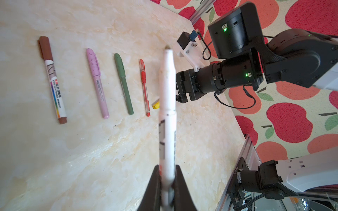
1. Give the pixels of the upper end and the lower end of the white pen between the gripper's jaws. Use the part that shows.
(x=169, y=45) and (x=165, y=210)
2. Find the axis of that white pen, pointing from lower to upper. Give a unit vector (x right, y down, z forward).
x=0.03, y=-0.97, z=-0.26
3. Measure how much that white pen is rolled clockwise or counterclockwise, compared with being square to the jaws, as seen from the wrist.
CW by 1 deg
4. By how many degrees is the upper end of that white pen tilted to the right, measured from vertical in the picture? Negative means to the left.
2
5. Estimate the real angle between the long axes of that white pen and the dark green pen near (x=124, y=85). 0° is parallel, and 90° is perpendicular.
30 deg
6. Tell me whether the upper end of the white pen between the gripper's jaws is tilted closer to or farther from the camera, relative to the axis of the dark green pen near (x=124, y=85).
closer
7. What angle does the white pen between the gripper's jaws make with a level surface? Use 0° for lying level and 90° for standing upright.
32 deg
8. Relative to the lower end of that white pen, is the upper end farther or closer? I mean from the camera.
closer
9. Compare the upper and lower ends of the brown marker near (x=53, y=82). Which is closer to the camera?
lower
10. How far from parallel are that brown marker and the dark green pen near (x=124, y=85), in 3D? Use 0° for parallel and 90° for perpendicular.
5 deg
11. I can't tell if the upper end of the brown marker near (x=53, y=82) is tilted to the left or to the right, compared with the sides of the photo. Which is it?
left
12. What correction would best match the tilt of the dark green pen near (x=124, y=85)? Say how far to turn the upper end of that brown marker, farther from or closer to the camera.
turn it closer to the camera by 2 deg
